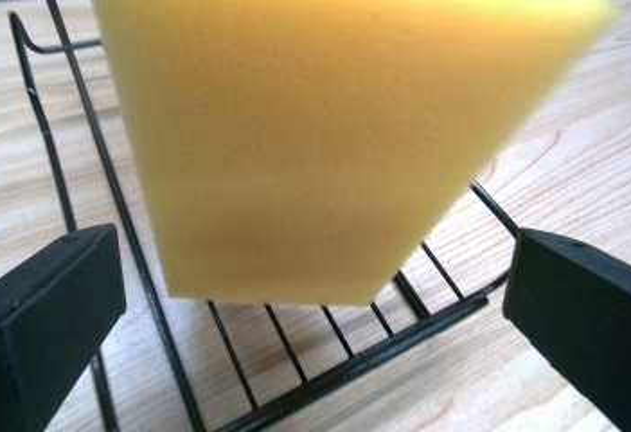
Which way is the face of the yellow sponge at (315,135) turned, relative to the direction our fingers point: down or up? down
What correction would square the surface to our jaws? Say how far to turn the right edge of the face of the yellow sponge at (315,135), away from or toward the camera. 0°
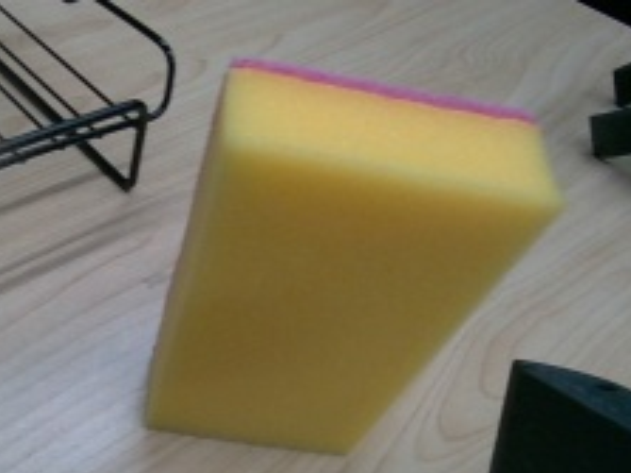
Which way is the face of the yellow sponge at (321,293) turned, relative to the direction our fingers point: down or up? down
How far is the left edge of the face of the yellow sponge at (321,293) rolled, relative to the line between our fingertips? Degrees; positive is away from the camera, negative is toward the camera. 6
